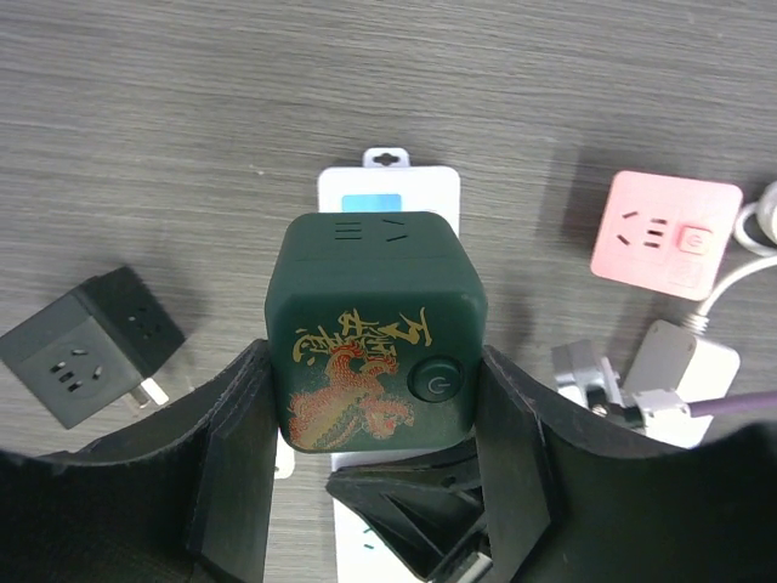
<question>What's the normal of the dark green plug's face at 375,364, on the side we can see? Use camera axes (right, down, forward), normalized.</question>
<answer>[0.08, 0.43, -0.90]</answer>
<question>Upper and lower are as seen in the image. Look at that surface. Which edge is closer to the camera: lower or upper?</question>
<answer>the upper edge</answer>
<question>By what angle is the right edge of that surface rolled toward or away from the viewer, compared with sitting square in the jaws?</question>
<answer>away from the viewer by 4 degrees</answer>
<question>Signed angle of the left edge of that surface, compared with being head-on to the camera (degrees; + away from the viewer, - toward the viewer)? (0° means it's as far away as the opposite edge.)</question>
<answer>-4</answer>
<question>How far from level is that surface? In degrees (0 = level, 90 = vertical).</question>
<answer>12 degrees</answer>
